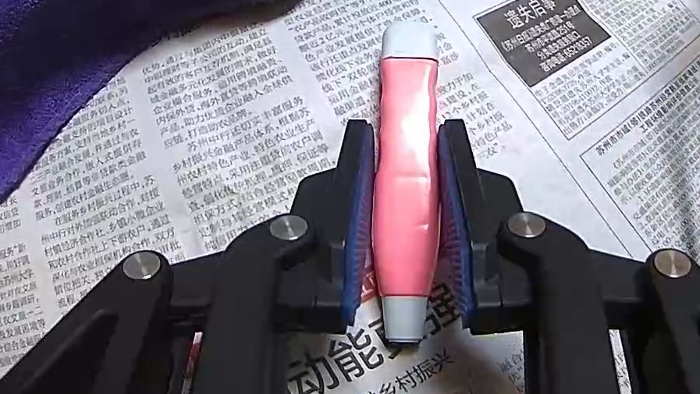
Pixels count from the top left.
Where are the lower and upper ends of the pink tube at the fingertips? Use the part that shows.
(402, 342) and (409, 21)
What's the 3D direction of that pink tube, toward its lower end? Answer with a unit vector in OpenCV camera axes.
x=-0.06, y=0.98, z=-0.18
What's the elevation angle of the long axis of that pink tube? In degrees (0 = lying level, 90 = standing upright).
5°
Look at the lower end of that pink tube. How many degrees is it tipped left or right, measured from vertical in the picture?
1° left
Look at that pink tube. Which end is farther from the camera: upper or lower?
upper
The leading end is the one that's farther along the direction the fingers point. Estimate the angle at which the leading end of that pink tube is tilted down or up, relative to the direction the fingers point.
42° up
